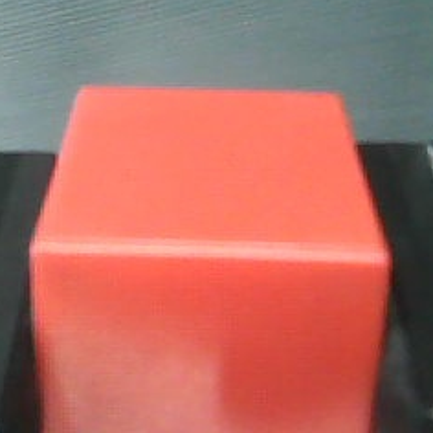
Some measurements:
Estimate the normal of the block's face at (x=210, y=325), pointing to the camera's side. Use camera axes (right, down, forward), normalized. (-0.01, 0.59, -0.81)
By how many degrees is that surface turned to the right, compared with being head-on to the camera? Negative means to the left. -2
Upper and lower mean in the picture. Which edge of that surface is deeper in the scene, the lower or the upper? lower
